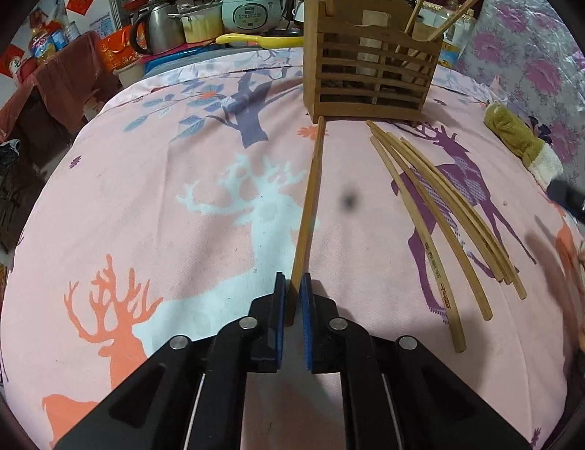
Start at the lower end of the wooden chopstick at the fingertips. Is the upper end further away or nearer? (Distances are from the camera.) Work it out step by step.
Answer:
Ends: upper column 323, row 116; lower column 287, row 325
Axis, lower to upper (right, down, forward): [0.18, -0.83, 0.54]
Result: further away
